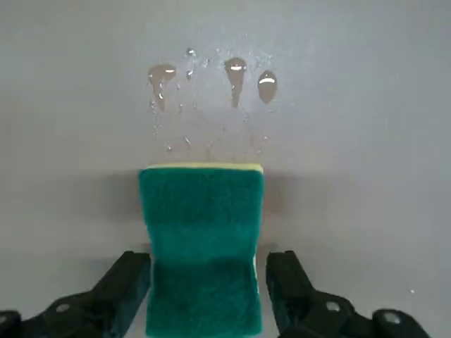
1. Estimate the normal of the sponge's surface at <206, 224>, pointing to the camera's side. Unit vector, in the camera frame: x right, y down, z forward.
[-0.01, 0.20, -0.98]
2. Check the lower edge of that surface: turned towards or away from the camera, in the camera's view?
Away
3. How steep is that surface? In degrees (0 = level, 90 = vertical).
4°
